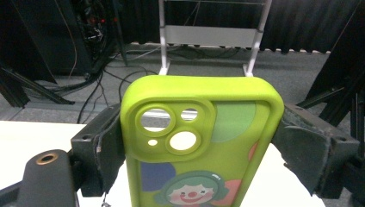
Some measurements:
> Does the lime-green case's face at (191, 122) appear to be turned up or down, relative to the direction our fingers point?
Down
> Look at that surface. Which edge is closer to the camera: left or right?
Left
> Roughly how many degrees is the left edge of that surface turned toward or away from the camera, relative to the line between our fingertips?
7° toward
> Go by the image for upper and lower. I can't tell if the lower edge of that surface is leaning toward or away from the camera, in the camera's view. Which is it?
Away
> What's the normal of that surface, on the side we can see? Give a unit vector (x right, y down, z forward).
x=0.12, y=0.51, z=-0.85
